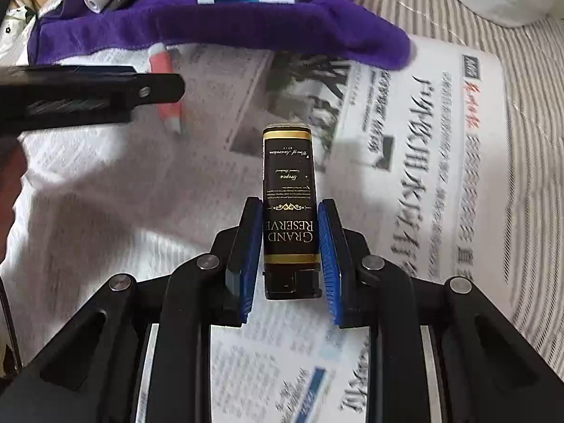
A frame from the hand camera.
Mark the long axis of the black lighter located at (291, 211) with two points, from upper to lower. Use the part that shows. (290, 123) and (293, 299)
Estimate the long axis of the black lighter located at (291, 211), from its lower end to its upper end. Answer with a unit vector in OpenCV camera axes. (-0.01, -0.98, 0.20)
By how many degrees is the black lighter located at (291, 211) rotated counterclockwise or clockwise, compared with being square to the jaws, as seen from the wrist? 1 degree counterclockwise
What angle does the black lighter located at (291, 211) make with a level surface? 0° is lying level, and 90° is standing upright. 1 degree
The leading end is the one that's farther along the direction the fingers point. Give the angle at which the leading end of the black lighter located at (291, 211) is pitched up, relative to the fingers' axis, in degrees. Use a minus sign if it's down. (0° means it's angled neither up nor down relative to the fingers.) 48
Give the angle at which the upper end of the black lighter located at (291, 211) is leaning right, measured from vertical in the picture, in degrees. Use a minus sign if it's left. -1
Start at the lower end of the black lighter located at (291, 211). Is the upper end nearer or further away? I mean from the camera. further away
